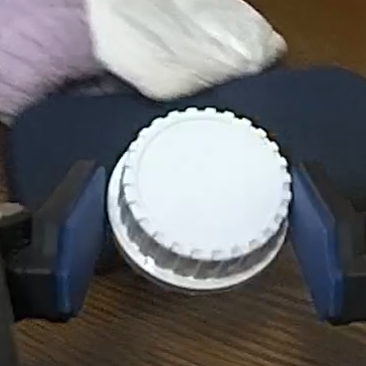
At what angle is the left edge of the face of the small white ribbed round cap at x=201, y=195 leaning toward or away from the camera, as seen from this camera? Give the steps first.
Normal (right, down, forward): [0.07, -0.46, -0.89]
Result: Toward the camera by 6°
